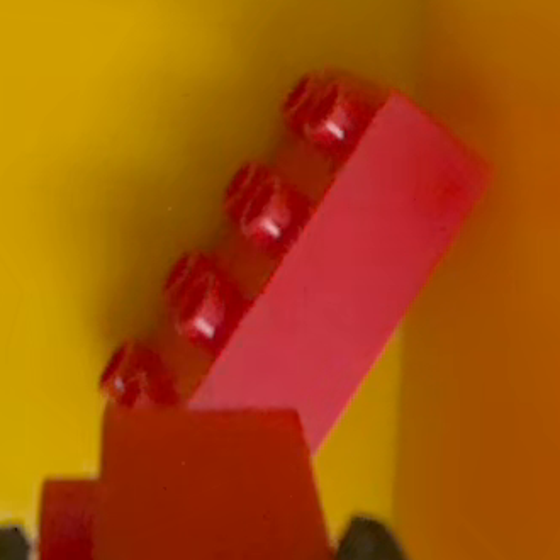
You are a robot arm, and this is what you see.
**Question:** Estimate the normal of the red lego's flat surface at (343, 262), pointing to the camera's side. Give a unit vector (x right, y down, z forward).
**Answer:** (0.22, 0.22, -0.95)

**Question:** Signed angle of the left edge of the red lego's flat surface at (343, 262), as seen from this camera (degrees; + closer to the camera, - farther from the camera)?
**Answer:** 16

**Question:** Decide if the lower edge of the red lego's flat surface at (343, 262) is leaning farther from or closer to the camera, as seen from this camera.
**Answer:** farther

